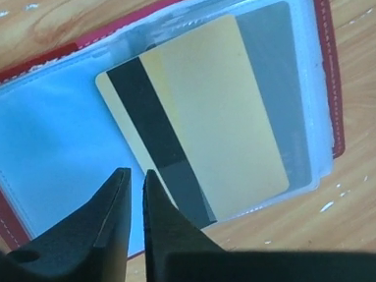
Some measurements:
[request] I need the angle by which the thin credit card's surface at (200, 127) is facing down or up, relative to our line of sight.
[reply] 28° down
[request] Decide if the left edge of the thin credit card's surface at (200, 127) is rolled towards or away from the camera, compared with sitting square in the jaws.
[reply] towards the camera
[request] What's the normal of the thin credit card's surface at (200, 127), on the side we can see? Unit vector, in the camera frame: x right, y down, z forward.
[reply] x=0.25, y=0.48, z=-0.84
